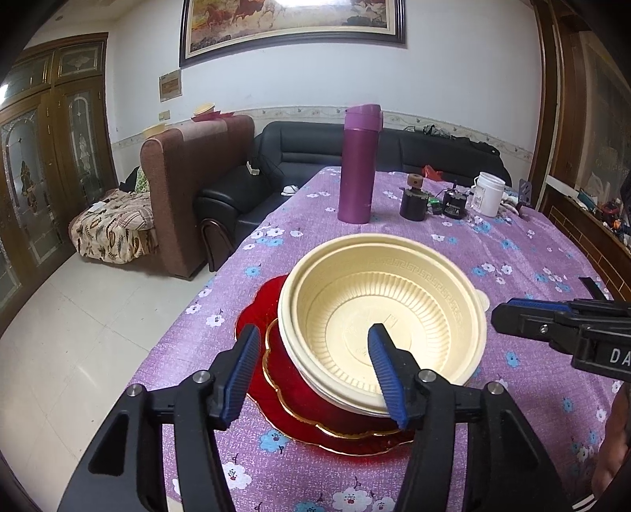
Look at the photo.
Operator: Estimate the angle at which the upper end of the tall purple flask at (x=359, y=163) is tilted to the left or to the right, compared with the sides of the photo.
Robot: right by 5 degrees
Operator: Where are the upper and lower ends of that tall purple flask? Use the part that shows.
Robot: (x=363, y=103) and (x=353, y=223)
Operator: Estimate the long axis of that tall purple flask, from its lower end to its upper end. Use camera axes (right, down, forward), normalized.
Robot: x=0.04, y=-0.88, z=-0.47
